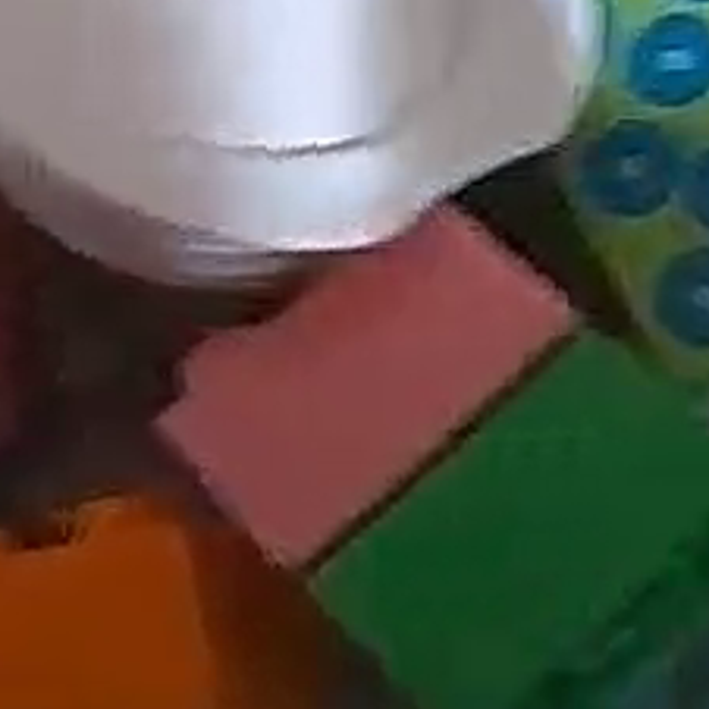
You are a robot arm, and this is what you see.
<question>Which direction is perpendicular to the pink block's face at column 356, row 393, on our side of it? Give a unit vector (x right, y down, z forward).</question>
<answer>(-0.28, -0.31, -0.91)</answer>
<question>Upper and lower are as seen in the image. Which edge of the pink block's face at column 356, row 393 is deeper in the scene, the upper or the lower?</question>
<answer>Upper.</answer>
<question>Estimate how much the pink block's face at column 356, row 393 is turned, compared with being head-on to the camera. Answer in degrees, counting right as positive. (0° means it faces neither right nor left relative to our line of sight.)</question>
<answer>-17</answer>
